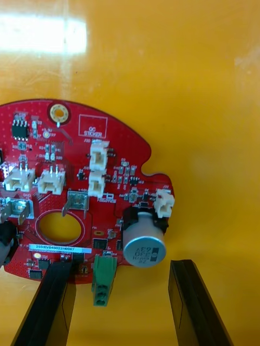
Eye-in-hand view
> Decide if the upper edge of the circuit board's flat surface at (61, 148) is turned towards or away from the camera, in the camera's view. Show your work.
Normal (right, down, forward): (0.05, 0.46, -0.89)
Result: Towards the camera.
